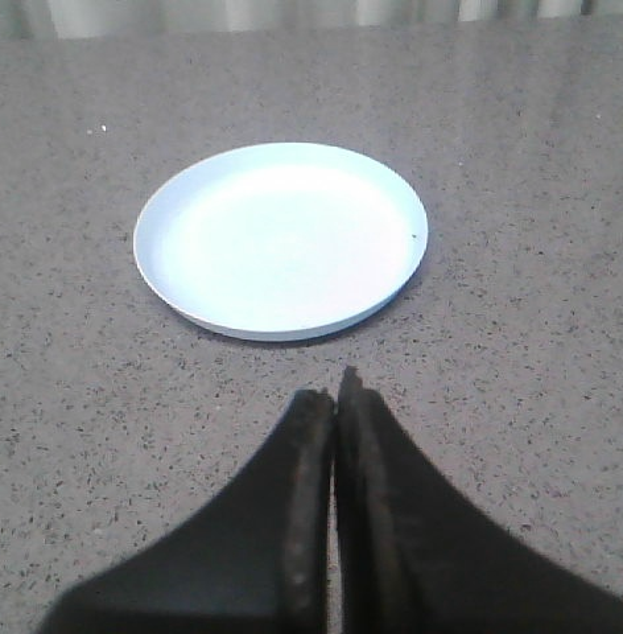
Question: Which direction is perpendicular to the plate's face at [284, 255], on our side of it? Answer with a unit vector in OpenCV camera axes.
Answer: x=-0.03, y=-0.67, z=-0.74

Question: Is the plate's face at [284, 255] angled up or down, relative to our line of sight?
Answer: Up

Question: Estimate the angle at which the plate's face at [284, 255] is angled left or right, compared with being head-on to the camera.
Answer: 5° left

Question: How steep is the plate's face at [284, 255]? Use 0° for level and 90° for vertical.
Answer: 0°

